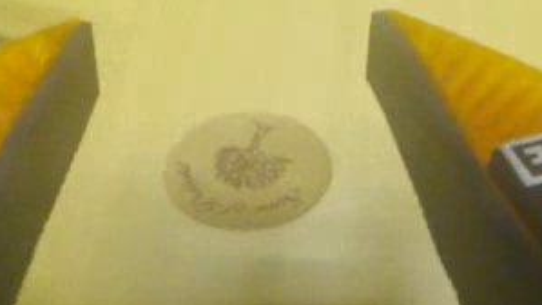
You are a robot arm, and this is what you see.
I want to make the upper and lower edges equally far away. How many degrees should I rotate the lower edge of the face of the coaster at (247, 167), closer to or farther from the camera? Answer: turn it farther from the camera by 13°
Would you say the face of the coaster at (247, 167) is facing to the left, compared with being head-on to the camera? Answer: yes
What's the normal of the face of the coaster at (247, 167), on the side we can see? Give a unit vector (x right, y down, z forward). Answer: [-0.14, -0.26, -0.96]
